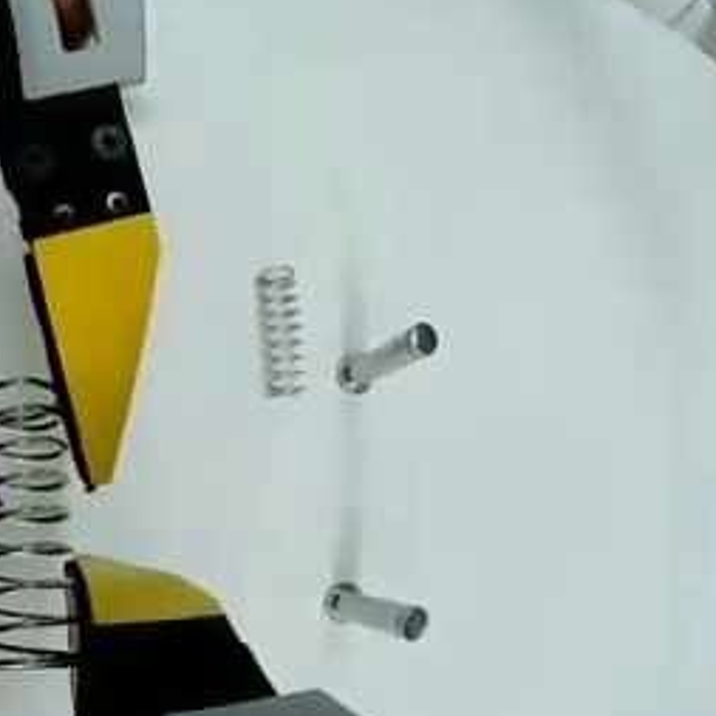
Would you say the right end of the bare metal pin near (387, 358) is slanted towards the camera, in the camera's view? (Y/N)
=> Y
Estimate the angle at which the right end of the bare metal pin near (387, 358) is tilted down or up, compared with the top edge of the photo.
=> up by 27°
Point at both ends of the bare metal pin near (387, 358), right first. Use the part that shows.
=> (435, 333) and (337, 382)
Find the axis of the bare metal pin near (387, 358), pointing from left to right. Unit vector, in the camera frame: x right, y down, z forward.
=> (0.49, -0.24, -0.84)
